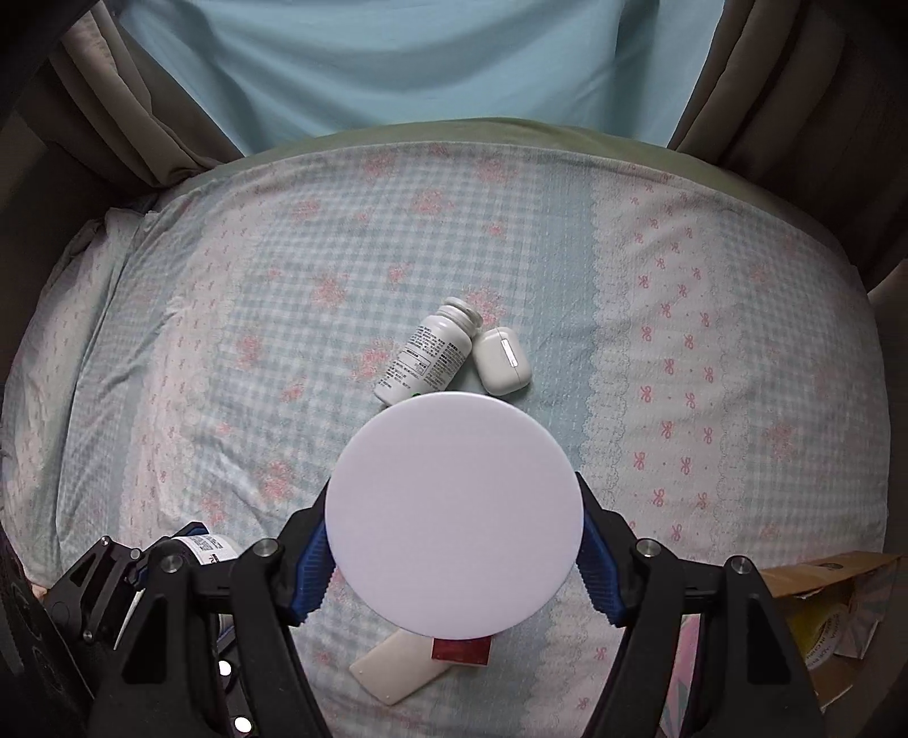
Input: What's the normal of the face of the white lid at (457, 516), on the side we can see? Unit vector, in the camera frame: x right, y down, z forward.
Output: [-0.05, -0.22, -0.97]
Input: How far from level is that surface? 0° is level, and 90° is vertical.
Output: 7°
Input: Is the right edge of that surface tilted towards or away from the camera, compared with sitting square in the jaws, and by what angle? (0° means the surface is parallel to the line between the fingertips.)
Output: Towards by 3°
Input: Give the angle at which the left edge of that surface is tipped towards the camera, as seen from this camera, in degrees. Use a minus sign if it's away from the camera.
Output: -3
